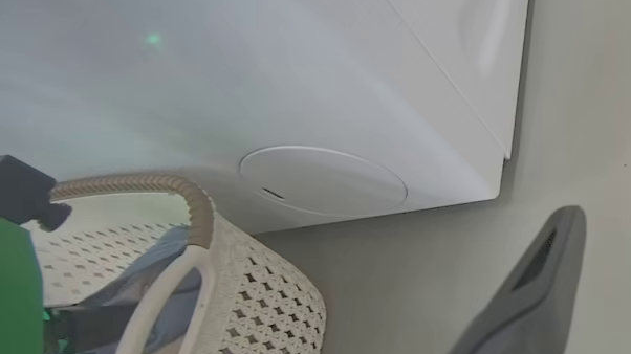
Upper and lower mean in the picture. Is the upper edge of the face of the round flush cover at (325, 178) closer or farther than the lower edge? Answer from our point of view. closer
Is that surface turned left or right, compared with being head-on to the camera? left
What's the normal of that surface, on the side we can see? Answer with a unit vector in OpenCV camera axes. x=-0.24, y=0.86, z=-0.45
